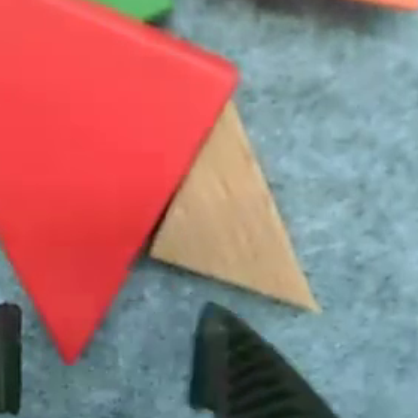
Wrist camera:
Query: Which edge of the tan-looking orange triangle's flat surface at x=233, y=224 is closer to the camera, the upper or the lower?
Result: Upper.
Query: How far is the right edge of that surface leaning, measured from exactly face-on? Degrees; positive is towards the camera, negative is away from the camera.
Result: -12
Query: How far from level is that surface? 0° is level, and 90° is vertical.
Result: 1°.
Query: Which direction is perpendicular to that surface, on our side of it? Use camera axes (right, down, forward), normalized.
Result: x=0.16, y=0.37, z=-0.92
